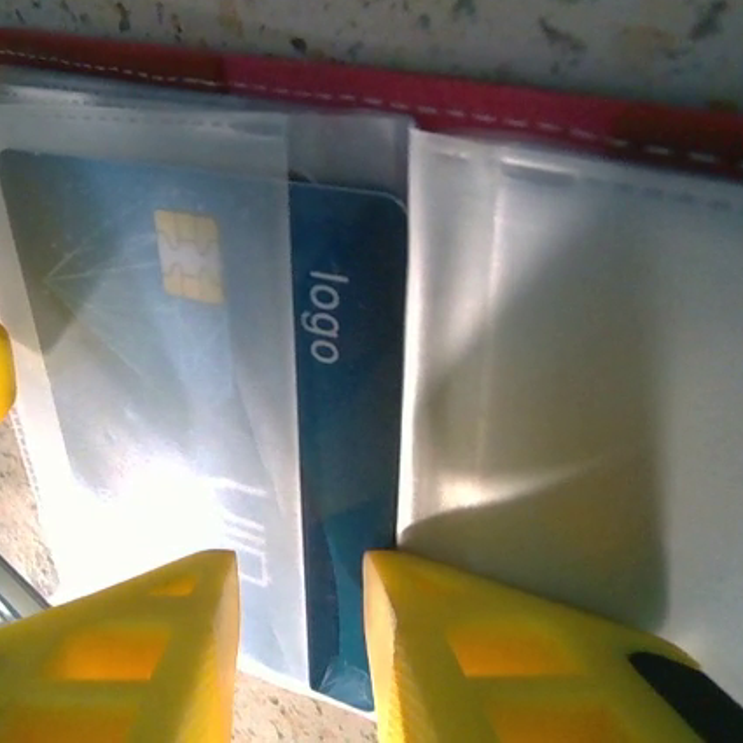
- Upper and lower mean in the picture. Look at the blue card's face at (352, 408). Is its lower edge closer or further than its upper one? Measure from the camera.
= further
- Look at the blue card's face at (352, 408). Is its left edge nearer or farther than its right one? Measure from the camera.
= farther
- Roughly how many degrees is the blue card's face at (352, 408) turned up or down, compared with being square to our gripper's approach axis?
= 2° down
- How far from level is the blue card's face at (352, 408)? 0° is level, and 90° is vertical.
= 8°
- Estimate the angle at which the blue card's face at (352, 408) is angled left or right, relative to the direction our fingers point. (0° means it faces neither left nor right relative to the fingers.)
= 32° left
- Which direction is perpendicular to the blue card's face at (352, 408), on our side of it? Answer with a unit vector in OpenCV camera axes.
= [-0.45, 0.45, -0.77]
